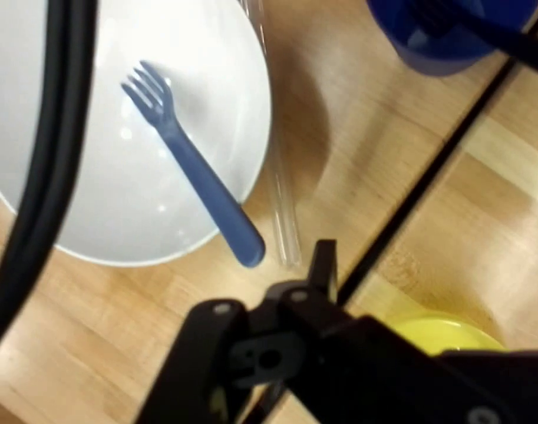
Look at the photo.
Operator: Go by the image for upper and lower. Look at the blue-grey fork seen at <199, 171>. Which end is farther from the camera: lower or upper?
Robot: Upper
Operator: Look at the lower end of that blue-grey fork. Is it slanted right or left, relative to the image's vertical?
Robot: Right
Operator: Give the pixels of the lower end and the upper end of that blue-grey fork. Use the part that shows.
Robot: <259, 262> and <129, 66>
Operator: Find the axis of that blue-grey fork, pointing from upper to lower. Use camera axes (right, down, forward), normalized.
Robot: (0.46, 0.65, -0.60)
